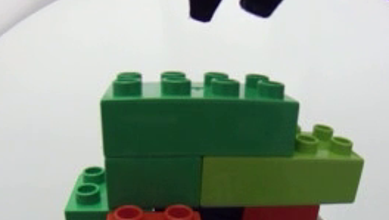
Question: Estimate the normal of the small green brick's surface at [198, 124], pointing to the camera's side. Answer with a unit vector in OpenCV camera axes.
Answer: x=0.13, y=0.20, z=-0.97

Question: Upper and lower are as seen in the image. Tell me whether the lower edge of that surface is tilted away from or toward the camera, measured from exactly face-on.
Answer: away from the camera

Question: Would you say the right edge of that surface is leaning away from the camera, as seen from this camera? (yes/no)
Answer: yes

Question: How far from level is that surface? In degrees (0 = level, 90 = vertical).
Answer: 64°

